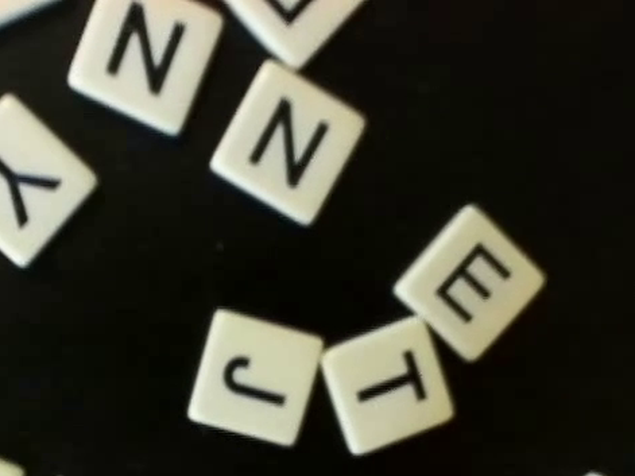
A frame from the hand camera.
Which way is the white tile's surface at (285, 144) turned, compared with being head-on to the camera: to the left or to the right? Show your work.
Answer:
Normal (right, down, forward): (0.21, -0.03, -0.98)
Result: to the right
